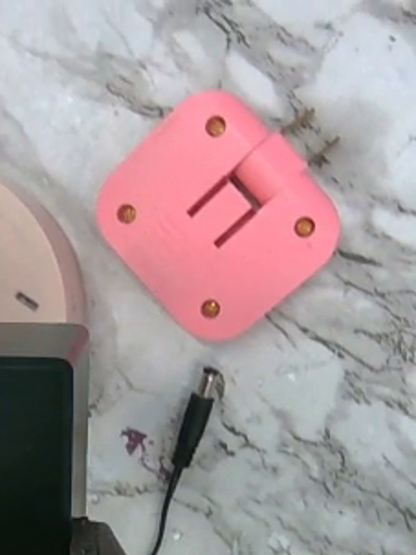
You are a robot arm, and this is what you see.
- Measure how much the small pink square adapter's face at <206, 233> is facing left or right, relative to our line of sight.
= 5° left
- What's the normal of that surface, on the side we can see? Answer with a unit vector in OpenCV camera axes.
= x=-0.08, y=0.04, z=-1.00
